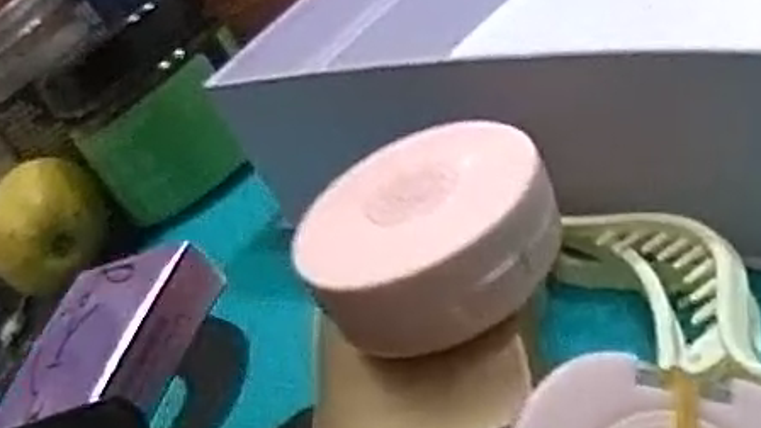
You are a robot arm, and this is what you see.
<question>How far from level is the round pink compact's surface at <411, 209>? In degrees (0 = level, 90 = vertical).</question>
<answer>3°</answer>
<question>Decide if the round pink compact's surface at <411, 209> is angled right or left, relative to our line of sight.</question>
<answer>left</answer>
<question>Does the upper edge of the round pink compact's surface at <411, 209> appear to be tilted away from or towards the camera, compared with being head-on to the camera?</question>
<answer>away from the camera</answer>
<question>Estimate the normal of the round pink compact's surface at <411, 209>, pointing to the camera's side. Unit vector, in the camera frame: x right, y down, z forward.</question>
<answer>[-0.43, -0.74, -0.51]</answer>
